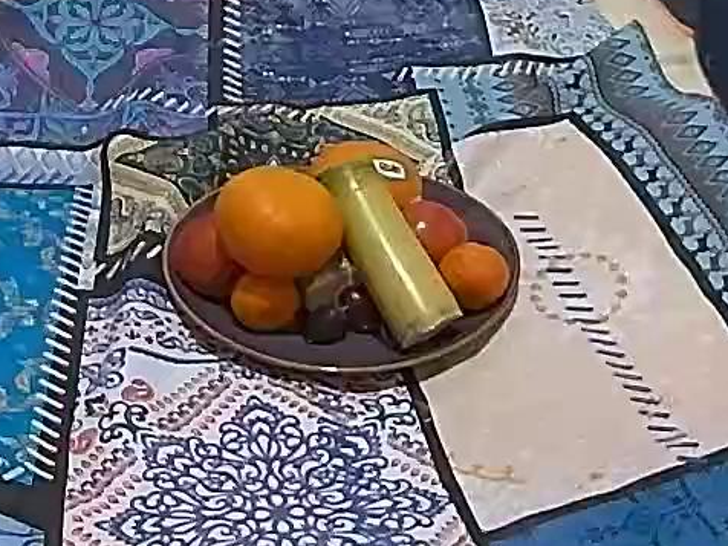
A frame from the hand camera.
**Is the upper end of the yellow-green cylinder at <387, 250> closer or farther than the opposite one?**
farther

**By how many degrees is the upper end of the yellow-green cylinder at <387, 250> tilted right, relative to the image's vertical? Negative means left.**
-25

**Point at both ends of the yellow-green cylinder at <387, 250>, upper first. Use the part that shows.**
<345, 160> and <429, 339>

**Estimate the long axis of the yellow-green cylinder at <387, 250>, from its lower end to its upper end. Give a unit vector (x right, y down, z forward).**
x=-0.36, y=-0.87, z=0.34

